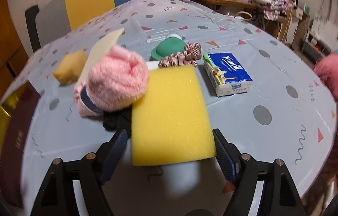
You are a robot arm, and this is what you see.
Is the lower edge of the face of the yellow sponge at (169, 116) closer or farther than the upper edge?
Closer
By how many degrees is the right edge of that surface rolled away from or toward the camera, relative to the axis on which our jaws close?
4 deg toward
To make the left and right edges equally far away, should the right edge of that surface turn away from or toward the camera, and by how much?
Turn it 4 deg away from the camera
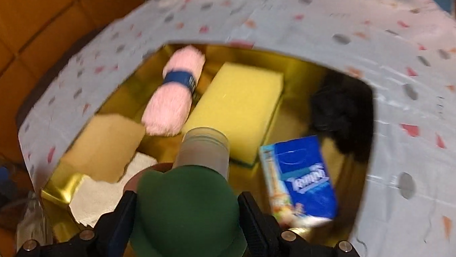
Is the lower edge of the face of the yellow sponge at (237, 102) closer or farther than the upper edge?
Closer
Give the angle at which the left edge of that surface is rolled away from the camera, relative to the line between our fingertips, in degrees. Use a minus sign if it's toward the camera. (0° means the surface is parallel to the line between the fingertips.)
18
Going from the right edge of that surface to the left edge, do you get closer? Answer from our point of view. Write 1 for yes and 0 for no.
0
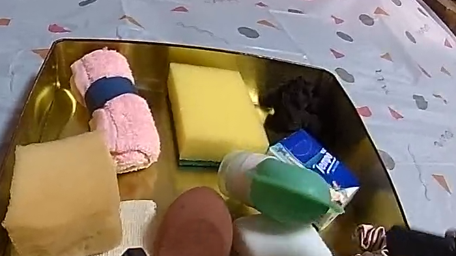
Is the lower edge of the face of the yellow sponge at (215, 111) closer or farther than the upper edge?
Closer
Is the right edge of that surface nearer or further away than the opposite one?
Further away
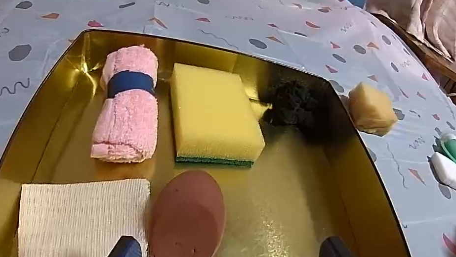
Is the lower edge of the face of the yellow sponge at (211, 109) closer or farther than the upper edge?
Closer
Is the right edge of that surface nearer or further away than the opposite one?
Further away
